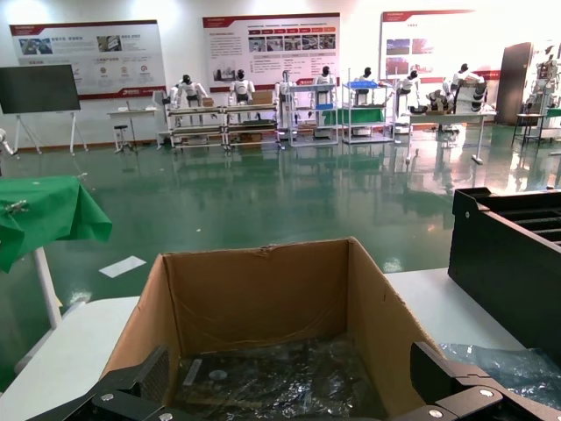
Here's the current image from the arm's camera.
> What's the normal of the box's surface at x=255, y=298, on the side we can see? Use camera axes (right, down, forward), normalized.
x=0.09, y=0.28, z=-0.96
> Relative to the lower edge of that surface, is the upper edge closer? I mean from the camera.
yes
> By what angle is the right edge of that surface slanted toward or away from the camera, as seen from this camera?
away by 2°
